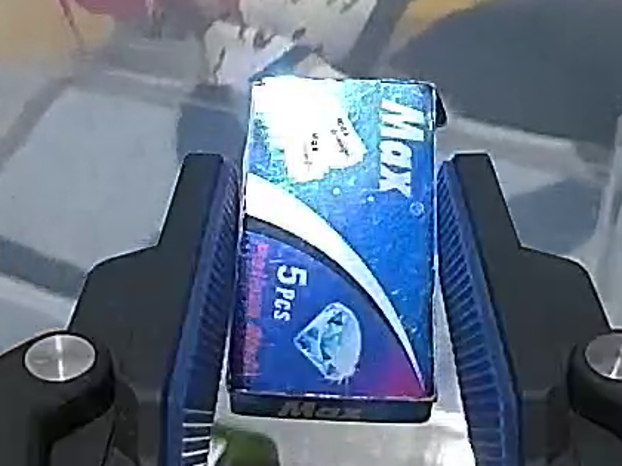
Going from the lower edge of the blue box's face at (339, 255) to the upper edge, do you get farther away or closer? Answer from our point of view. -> Farther away.
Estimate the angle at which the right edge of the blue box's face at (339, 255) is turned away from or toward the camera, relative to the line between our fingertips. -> 1 deg away from the camera.
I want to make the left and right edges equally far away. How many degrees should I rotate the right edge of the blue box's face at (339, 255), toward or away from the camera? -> Turn it 2 deg toward the camera.
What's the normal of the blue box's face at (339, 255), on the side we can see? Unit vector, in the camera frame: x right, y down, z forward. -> x=0.00, y=-0.38, z=-0.92
